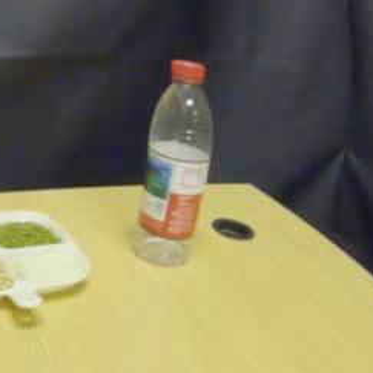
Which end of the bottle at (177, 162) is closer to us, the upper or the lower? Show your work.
Ends: upper (185, 60); lower (158, 264)
Axis, lower to upper (right, down, forward): [0.19, -0.96, -0.21]
Result: Upper.
